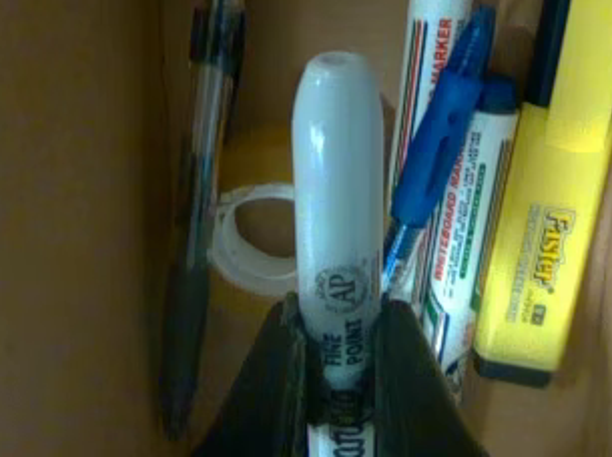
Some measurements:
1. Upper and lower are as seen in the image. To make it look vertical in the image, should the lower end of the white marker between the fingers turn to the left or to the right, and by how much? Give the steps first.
Ends: lower x=343, y=424; upper x=339, y=53
Result: Turn it left by 1 degree
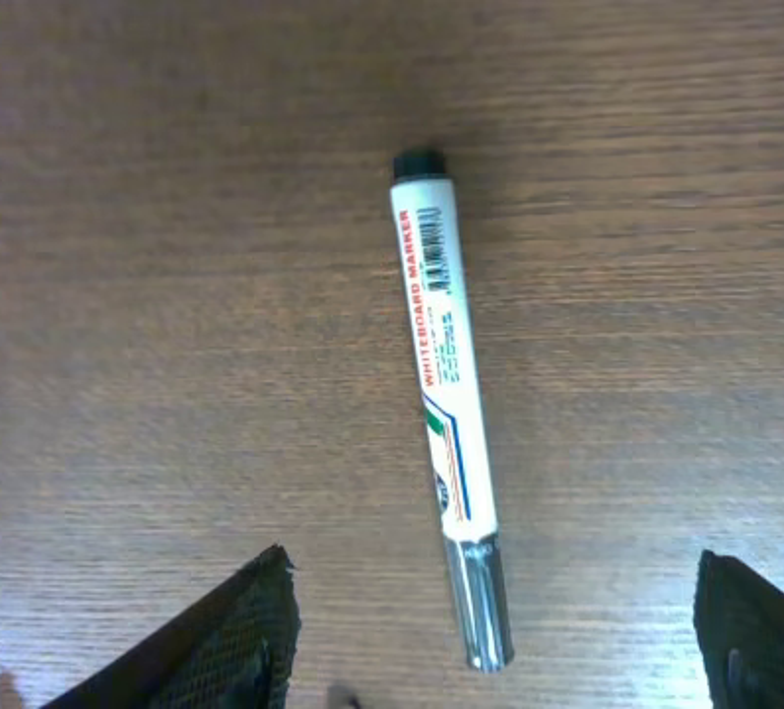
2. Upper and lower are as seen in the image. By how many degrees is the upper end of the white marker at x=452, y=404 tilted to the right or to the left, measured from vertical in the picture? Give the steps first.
Ends: upper x=414, y=150; lower x=492, y=671
Result: Left by 8 degrees
